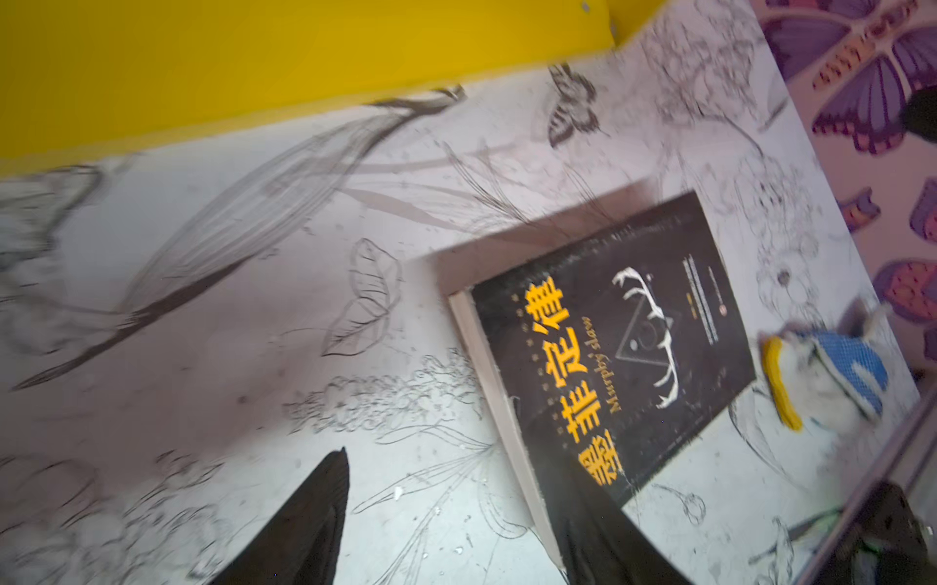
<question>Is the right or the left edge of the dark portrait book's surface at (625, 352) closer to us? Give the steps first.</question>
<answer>Normal (right, down, forward): [0.42, -0.10, -0.90]
Result: The left edge</answer>
